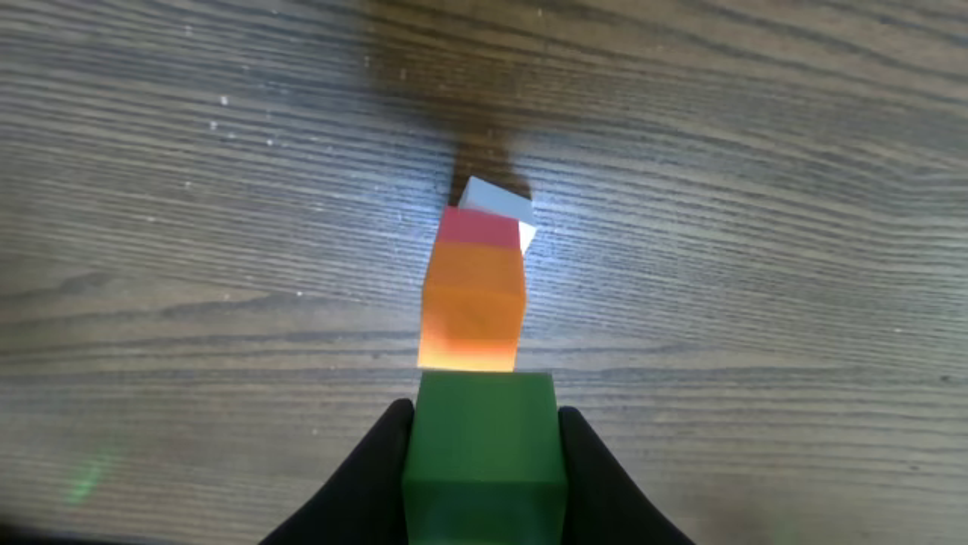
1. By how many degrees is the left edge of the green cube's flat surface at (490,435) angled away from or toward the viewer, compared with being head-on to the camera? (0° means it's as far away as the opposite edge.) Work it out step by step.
Normal (right, down, forward): [0.03, -0.81, -0.59]
Result: 3 deg toward
